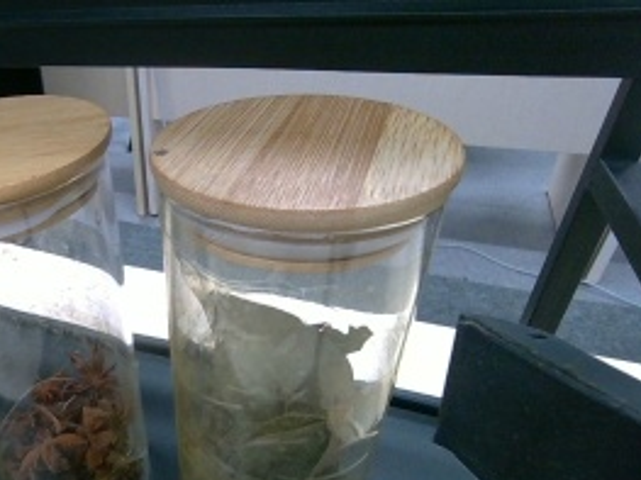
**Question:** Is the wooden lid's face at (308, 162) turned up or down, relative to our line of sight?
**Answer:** up

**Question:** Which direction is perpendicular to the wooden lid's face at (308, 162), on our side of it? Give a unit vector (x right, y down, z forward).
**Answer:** [0.10, -0.84, -0.54]

